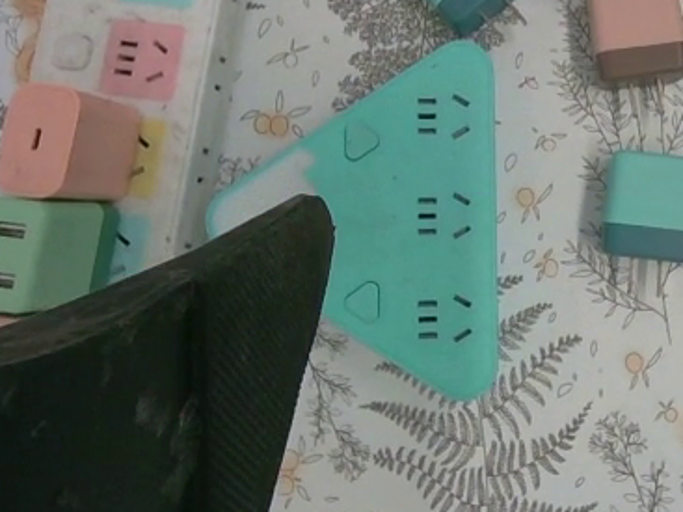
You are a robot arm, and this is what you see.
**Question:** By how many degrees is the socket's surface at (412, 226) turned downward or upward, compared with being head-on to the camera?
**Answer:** 0 deg

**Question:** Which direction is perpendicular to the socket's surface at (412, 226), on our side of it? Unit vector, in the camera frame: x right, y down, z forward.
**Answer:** [-0.07, 0.04, -1.00]

